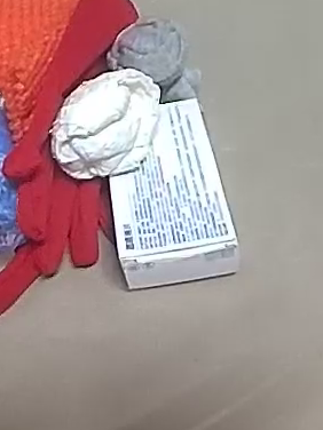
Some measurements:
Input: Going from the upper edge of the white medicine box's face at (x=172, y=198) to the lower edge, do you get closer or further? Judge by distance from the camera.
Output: Closer
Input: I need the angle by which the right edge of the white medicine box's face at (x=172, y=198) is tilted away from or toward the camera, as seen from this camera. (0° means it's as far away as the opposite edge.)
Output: 5 degrees toward the camera
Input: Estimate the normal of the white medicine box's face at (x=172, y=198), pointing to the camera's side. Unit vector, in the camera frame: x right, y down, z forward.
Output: [-0.08, -0.58, -0.81]
